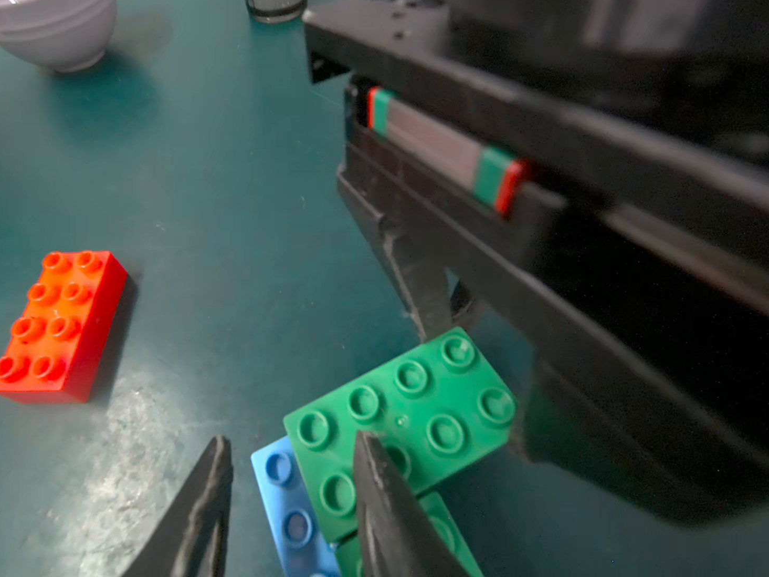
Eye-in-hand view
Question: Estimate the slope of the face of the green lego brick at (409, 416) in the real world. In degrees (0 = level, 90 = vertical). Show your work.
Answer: Normal (right, down, forward): (0.14, -0.45, -0.88)
Up: (0.16, -0.50, -0.85)
Result: 4°

